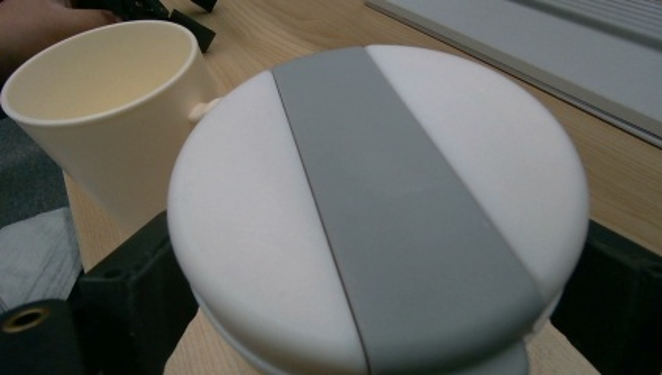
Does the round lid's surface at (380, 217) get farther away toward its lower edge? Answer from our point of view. No
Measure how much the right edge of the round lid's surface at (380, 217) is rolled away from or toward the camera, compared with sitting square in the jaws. Toward by 5 degrees
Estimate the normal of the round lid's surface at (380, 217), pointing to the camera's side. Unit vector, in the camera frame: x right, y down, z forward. [-0.07, -0.61, -0.79]
